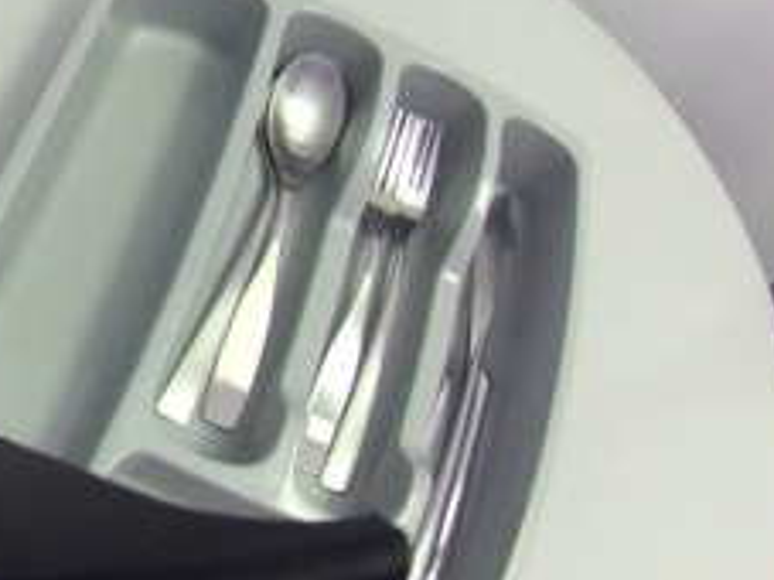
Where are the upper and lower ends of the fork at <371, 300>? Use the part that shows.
<414, 111> and <307, 483>

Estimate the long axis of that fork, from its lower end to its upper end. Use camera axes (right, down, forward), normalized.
x=0.24, y=-0.86, z=0.45

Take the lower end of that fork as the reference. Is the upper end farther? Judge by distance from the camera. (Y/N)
Y

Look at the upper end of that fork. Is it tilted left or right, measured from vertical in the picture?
Right.

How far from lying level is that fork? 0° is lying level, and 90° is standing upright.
4°.

